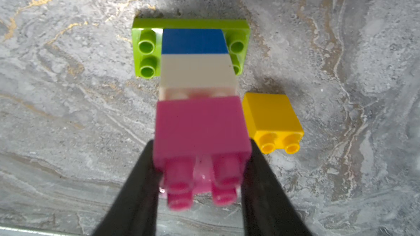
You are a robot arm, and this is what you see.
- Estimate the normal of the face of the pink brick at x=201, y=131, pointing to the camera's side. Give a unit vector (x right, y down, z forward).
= [0.10, -0.47, -0.88]
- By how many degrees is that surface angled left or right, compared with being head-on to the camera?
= 5° right.
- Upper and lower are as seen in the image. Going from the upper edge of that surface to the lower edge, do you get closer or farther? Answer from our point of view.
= Closer.
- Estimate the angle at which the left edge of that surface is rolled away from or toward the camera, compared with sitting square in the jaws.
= 4° toward.
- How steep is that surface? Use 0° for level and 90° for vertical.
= 81°.
